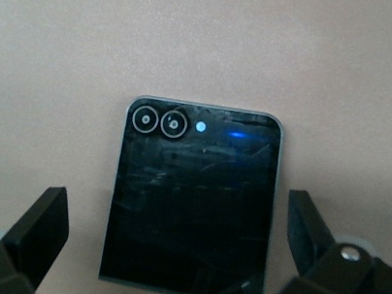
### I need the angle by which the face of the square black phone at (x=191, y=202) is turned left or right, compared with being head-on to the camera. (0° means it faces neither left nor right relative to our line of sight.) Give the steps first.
Normal (right, down, forward): [-0.10, 0.07, -0.99]
Result: Left by 7 degrees.

